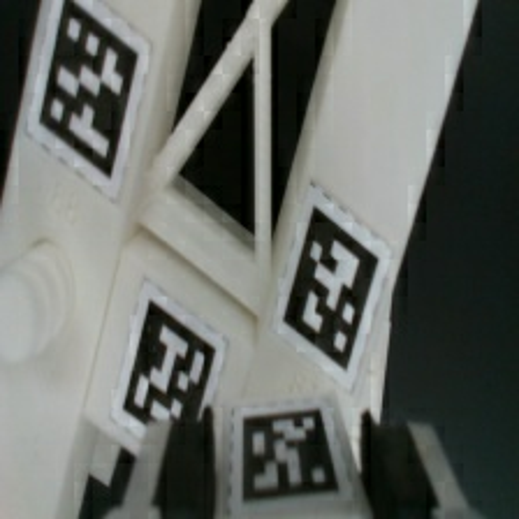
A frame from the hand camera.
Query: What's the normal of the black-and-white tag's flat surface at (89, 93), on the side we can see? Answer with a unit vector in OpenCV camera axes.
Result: x=0.01, y=0.20, z=-0.98
